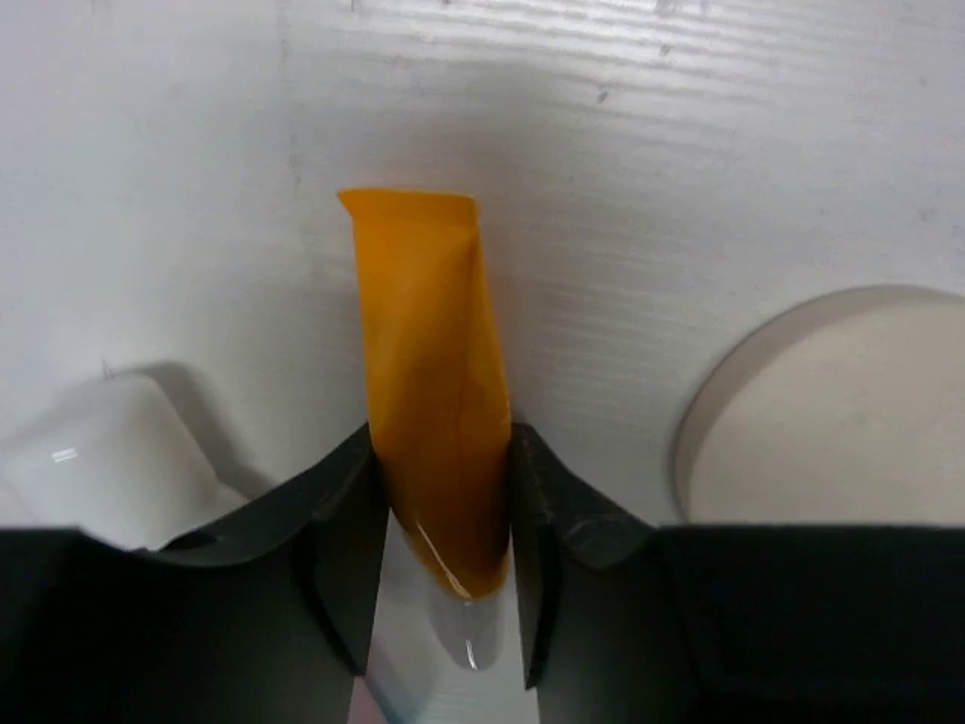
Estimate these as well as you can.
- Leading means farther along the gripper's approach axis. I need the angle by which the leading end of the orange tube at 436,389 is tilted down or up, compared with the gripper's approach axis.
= Up by 59°
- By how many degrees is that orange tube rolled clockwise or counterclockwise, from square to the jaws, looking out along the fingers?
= Counterclockwise by 7°
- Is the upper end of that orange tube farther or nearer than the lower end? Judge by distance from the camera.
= Nearer
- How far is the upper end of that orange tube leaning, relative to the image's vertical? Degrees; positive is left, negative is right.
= 8
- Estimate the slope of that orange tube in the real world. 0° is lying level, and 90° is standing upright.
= 5°
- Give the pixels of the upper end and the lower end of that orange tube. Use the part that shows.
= 409,183 and 464,598
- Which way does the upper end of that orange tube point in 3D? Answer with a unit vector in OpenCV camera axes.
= x=-0.10, y=-0.94, z=-0.33
